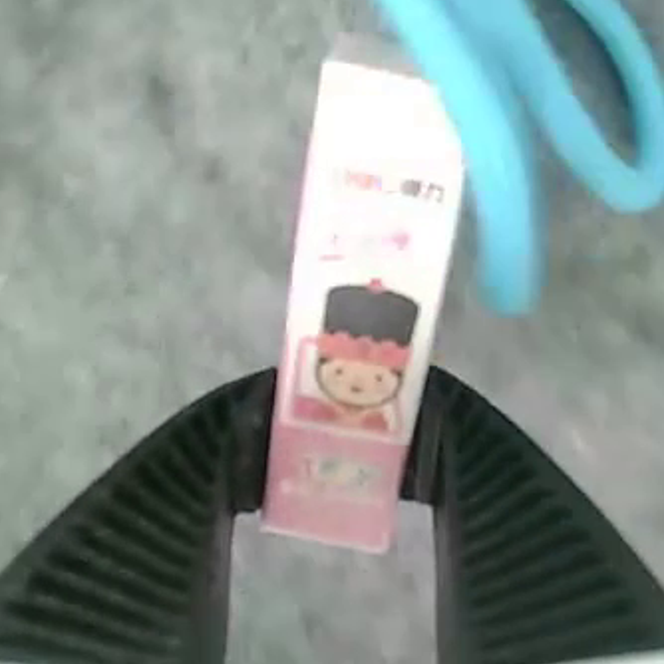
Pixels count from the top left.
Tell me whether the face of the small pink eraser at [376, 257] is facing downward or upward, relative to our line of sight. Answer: Down
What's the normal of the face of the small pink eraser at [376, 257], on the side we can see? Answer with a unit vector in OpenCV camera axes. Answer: x=-0.12, y=0.50, z=-0.86
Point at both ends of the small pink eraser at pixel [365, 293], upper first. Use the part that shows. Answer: [404, 48] and [324, 545]
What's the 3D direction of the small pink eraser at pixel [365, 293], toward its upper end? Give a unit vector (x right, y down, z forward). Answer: x=0.12, y=-0.86, z=-0.50
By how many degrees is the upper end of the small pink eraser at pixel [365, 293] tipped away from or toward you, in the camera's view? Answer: Toward by 29°
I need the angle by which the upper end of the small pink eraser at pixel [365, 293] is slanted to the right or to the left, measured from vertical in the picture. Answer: Right by 9°
